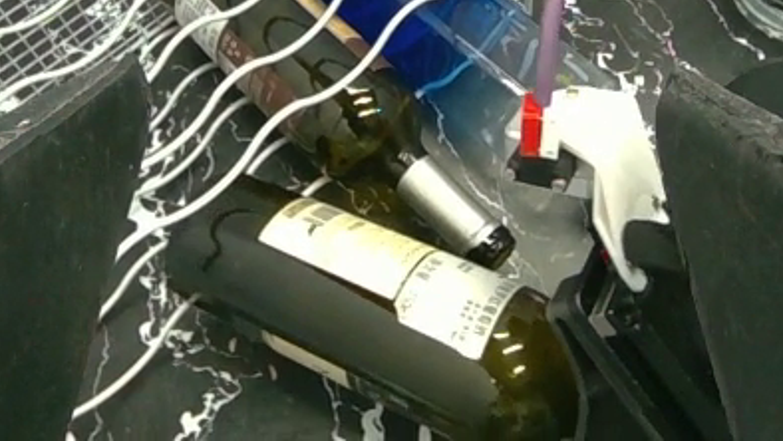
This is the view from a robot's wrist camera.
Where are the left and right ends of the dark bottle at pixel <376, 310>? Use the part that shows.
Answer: <180, 217> and <583, 406>
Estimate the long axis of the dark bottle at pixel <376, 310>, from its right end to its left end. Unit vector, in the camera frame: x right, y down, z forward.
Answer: (-0.86, -0.35, 0.37)
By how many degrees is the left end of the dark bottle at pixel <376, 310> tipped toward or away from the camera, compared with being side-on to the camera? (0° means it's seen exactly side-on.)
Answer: away from the camera by 22°
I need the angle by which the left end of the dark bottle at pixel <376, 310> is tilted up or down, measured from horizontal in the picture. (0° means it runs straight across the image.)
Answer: up by 25°
